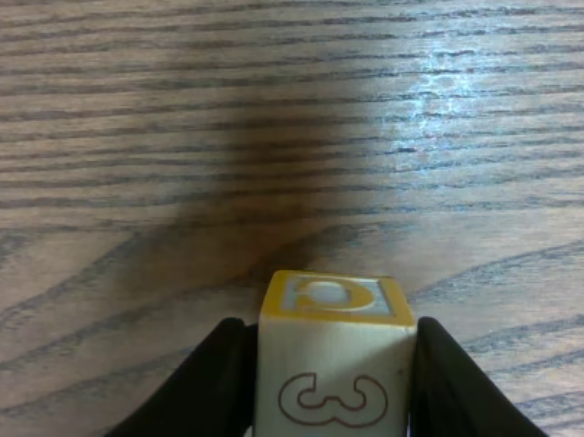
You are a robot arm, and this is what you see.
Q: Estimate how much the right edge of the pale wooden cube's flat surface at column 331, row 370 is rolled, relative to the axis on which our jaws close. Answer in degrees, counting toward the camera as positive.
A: 0
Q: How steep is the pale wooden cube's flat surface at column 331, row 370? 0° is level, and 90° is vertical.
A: 8 degrees
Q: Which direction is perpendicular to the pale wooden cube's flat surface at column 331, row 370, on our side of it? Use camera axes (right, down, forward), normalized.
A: (-0.05, 0.03, -1.00)
